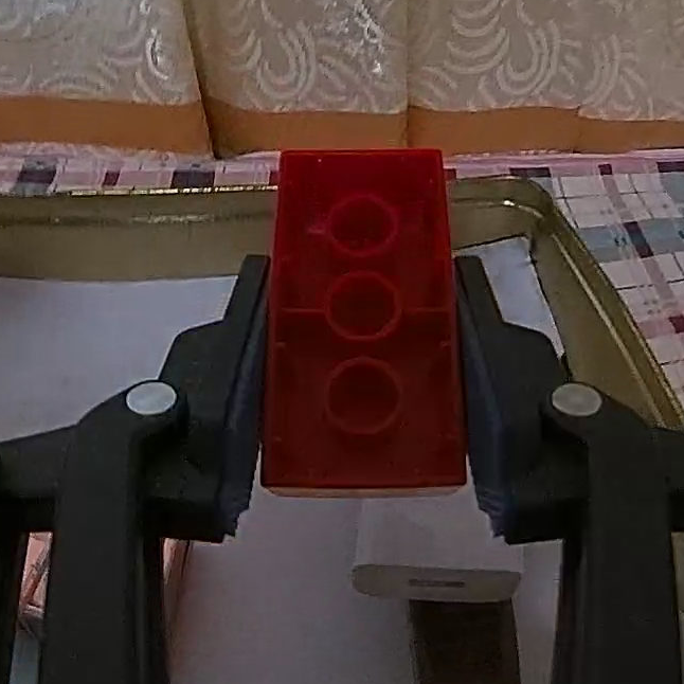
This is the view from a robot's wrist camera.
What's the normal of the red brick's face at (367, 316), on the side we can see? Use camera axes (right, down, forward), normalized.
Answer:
[-0.06, -0.25, -0.97]
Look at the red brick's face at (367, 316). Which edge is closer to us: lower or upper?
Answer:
the lower edge
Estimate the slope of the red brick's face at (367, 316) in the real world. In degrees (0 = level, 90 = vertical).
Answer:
26°
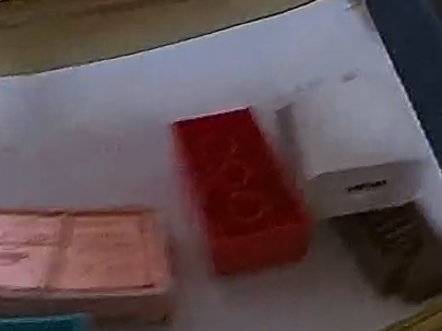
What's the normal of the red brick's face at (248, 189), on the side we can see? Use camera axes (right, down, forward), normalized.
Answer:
[-0.03, -0.70, -0.72]
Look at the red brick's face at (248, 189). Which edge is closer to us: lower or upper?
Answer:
the lower edge
